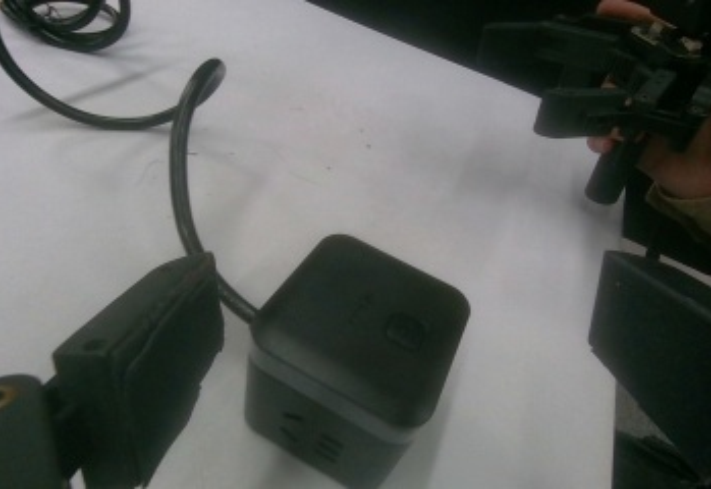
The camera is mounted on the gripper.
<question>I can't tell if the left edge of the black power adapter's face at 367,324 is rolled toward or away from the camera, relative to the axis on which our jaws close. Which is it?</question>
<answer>toward</answer>
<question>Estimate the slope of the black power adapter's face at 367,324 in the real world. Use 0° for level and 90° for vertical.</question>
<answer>1 degree</answer>
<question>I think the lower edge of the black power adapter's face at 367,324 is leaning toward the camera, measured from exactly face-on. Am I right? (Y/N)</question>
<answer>Y</answer>
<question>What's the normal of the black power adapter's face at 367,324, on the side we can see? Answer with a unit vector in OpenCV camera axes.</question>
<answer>x=0.20, y=-0.70, z=-0.69</answer>
